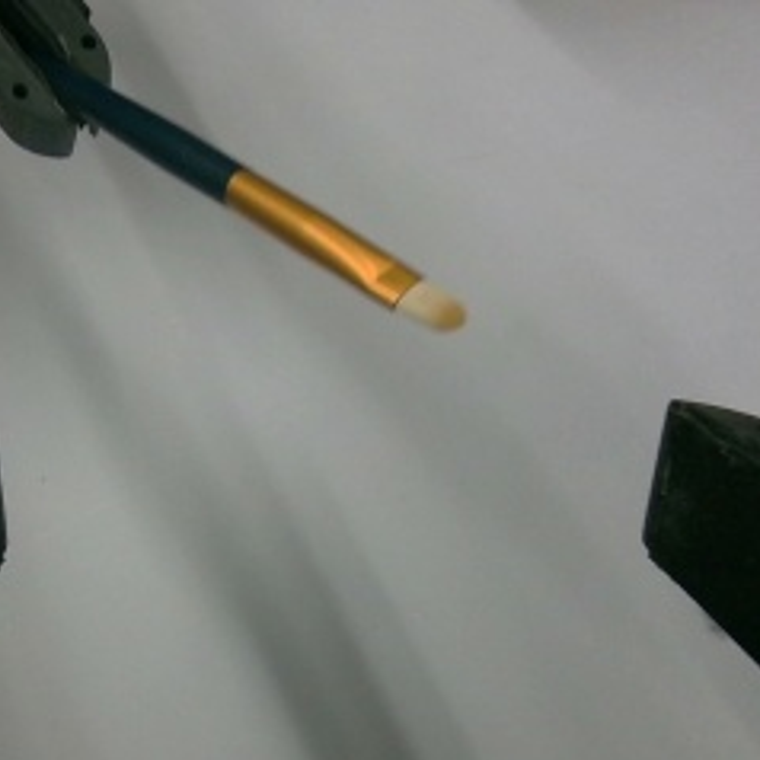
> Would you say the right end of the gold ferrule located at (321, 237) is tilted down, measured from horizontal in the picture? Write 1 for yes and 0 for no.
1
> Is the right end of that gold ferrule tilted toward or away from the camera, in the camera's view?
Toward the camera
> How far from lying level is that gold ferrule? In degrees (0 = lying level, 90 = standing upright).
6 degrees
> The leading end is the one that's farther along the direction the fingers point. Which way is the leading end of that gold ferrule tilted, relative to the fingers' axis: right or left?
Left
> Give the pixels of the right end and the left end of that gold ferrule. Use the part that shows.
(412, 291) and (230, 182)
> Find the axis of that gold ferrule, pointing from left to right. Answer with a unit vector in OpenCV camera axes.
x=0.78, y=0.54, z=-0.30
